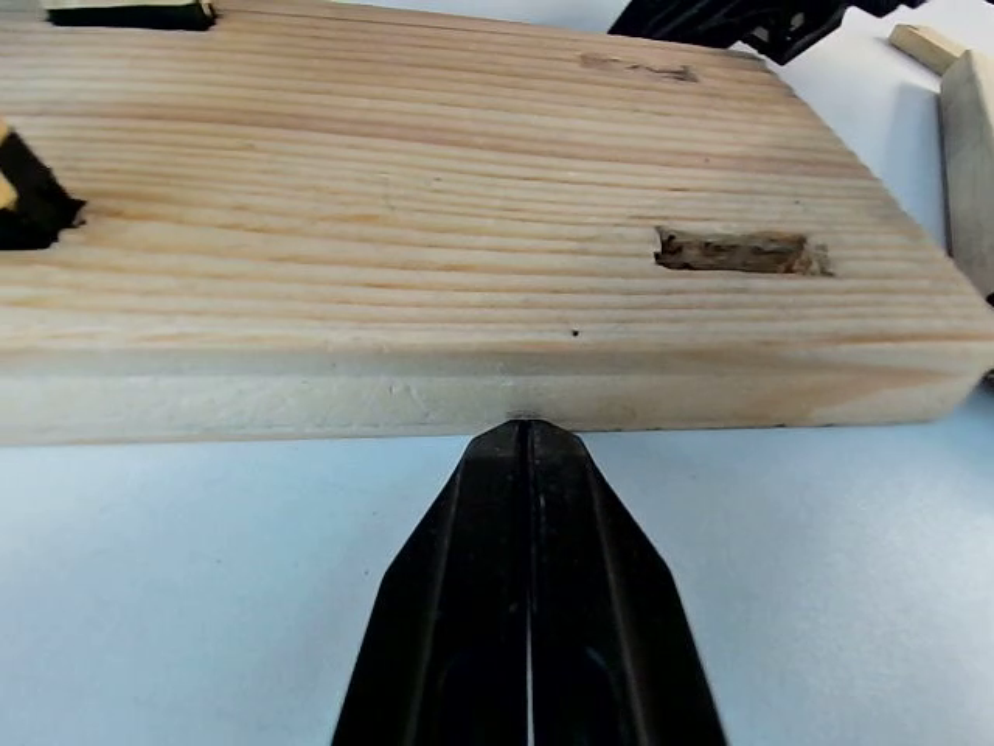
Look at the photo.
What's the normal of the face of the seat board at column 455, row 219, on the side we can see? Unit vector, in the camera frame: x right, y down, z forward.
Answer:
x=0.08, y=-0.59, z=-0.81
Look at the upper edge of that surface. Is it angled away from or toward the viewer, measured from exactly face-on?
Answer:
Away from the viewer
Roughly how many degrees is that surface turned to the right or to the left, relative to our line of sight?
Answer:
3 degrees to the right
